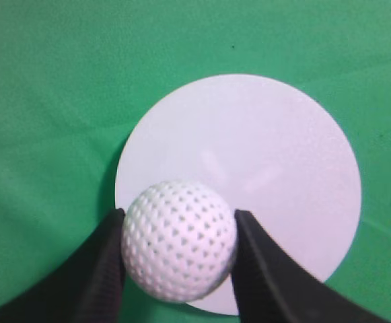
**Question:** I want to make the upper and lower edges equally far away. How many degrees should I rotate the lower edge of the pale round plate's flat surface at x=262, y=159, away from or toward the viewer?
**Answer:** turn it toward the viewer by 5°

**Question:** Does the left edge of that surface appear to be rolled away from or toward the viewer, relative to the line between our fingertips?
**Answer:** away from the viewer

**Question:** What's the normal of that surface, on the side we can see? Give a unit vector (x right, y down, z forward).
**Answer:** x=-0.09, y=0.09, z=-0.99

